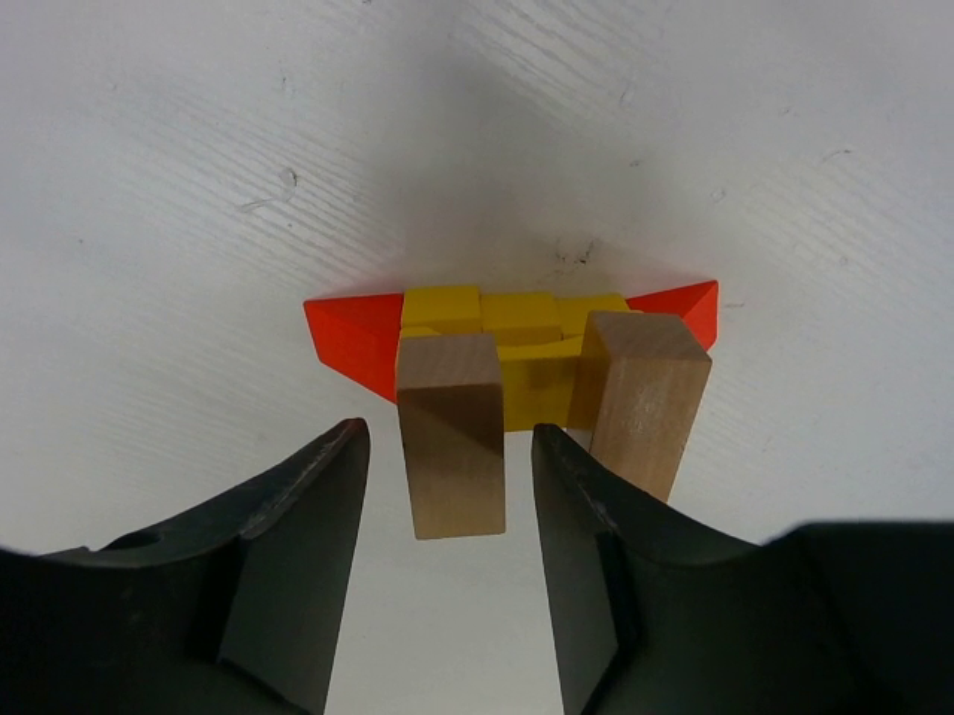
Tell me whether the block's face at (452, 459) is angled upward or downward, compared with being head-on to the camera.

Downward

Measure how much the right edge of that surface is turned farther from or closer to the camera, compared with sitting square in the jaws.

6 degrees farther from the camera

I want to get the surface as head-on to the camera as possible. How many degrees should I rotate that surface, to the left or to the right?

Turn it 5 degrees to the left

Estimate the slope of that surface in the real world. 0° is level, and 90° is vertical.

3 degrees

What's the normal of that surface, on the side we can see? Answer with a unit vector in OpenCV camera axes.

x=0.10, y=0.51, z=-0.85

